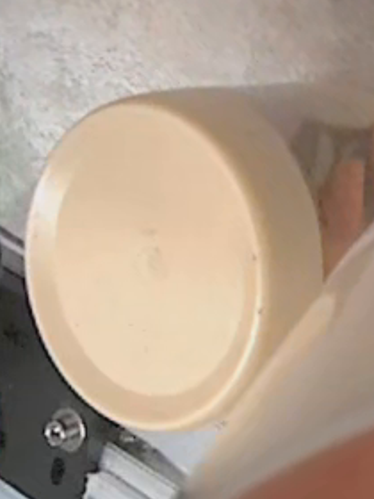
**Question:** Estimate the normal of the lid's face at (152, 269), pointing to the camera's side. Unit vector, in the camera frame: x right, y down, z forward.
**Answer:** (-0.66, 0.16, -0.73)

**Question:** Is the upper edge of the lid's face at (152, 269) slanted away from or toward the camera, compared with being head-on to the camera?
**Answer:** toward

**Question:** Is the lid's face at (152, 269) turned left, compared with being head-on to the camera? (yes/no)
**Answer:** yes

